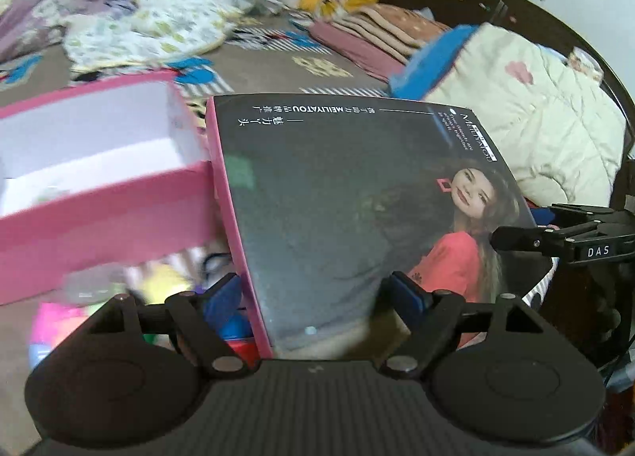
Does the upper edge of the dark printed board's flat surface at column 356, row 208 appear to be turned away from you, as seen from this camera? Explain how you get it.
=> Normal (right, down, forward): x=0.31, y=-0.39, z=-0.87
Result: yes
